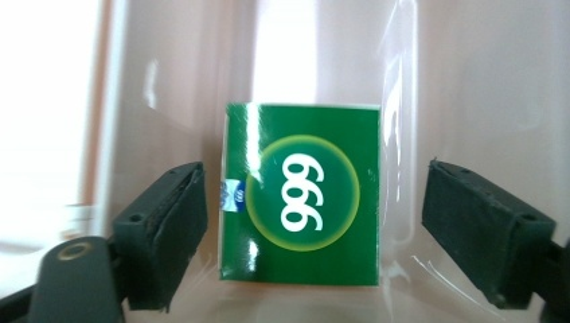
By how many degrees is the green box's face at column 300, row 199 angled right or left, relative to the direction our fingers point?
1 degree left
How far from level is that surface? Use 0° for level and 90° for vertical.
2 degrees
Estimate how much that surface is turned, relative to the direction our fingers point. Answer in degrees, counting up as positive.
21
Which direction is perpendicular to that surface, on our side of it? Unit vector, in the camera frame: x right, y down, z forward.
[-0.02, -0.07, -1.00]
